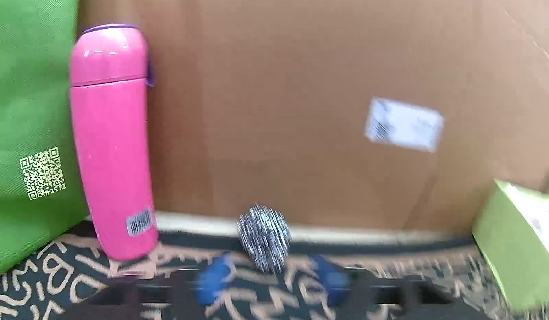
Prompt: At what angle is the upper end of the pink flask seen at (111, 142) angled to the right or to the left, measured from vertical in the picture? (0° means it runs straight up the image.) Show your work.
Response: Ends: upper (111, 24); lower (133, 258)
Result: Left by 5 degrees.

